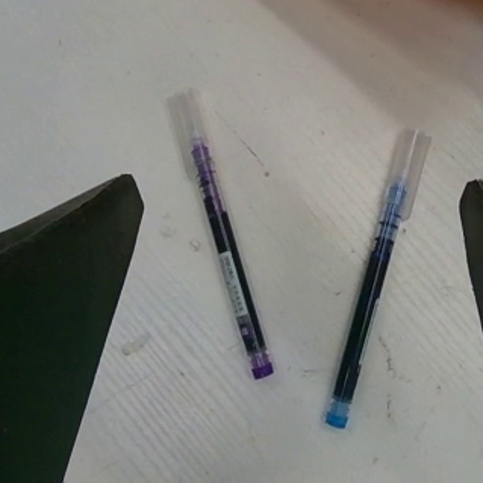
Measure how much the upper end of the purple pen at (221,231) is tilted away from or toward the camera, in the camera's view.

away by 12°

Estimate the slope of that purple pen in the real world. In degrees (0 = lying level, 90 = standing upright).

4°

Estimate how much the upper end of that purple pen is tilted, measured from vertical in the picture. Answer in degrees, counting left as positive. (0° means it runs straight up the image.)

17

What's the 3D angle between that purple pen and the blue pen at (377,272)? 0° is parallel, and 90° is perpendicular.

37°

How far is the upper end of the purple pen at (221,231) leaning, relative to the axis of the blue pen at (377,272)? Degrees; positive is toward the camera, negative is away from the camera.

-6

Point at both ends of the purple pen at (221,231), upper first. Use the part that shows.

(180,92) and (264,376)

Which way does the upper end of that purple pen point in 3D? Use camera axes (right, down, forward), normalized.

[-0.30, -0.94, 0.18]

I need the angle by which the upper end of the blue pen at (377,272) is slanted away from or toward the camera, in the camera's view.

away by 7°

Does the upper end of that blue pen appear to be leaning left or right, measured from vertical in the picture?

right

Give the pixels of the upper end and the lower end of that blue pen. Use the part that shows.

(417,131) and (332,426)

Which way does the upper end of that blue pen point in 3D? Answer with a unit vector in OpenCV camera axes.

[0.33, -0.94, 0.09]

